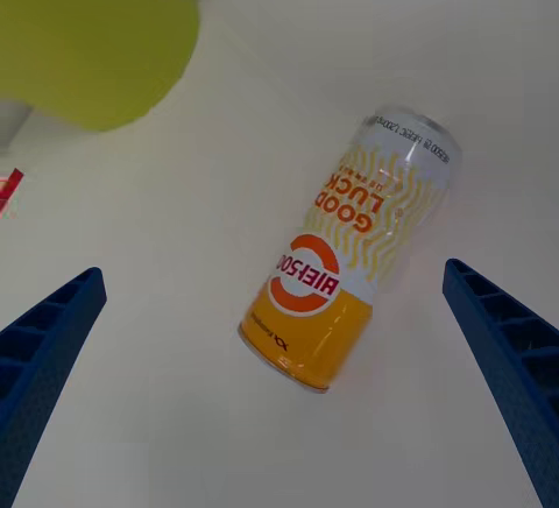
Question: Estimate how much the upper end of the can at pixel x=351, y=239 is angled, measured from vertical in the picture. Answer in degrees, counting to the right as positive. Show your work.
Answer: Ends: upper x=417, y=113; lower x=280, y=372
Result: 28

